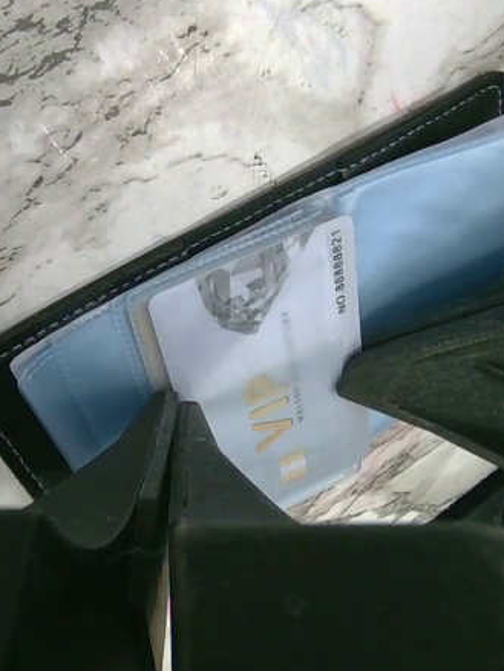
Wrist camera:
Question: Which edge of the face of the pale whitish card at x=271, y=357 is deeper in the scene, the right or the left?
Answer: Right.

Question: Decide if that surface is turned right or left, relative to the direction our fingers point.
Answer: Right.

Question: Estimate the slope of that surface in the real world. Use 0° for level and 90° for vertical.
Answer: 4 degrees.

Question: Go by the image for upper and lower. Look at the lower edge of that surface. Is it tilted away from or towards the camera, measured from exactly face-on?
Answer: Away.

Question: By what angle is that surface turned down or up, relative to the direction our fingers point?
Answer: Up by 19 degrees.

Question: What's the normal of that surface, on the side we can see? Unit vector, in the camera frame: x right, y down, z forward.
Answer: (0.48, 0.47, -0.74)

